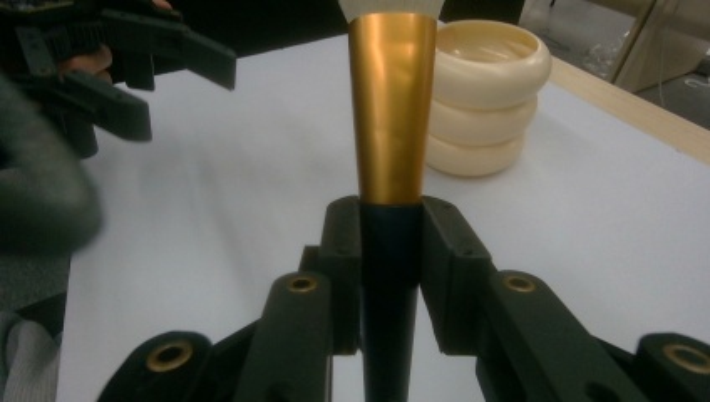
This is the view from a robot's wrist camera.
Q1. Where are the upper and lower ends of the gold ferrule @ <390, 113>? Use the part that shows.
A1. <390, 13> and <390, 203>

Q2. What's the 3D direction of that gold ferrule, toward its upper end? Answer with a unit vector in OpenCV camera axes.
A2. (-0.03, -0.96, -0.29)

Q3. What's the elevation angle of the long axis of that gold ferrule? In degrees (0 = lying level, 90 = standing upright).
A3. 61°.

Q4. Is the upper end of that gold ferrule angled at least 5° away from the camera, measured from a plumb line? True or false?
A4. True.

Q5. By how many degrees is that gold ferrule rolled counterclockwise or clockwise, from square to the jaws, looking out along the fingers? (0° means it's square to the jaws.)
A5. Counterclockwise by 2°.

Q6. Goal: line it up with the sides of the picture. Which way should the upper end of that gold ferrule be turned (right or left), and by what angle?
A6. 0°.

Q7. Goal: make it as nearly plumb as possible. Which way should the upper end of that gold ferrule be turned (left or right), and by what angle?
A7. Turn it right by 3°.

